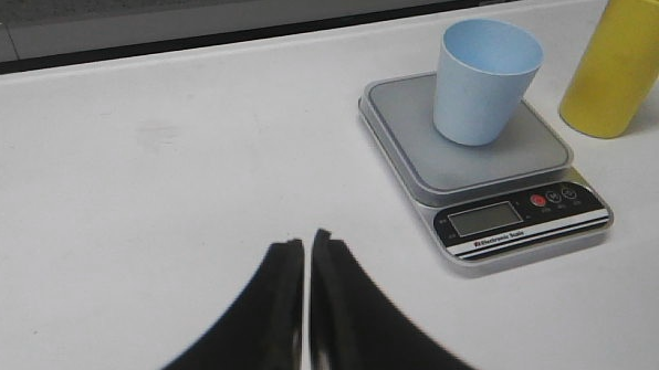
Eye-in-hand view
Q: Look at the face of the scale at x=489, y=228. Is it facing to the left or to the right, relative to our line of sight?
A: Right.
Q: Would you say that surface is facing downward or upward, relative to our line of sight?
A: Up.
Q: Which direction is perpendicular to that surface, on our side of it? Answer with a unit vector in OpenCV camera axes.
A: [0.10, -0.58, -0.81]
